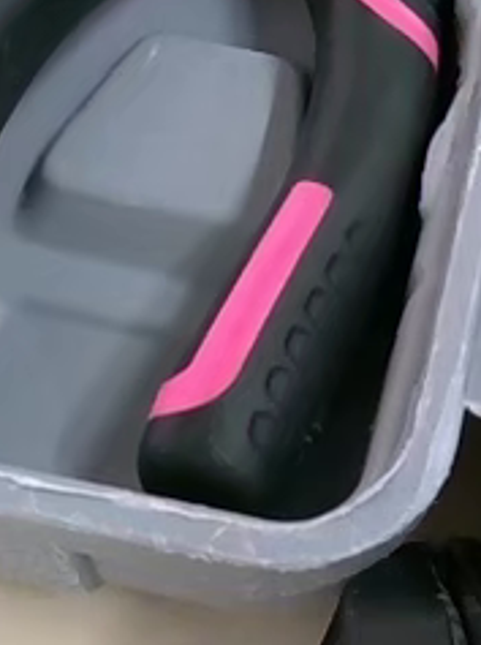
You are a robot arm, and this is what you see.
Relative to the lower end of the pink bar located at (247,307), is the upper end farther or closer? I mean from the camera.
farther

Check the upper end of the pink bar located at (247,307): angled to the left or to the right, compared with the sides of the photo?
to the right

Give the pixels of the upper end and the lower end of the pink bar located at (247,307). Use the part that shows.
(322,183) and (173,430)

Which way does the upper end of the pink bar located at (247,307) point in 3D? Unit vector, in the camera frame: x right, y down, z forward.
[0.44, -0.72, 0.53]

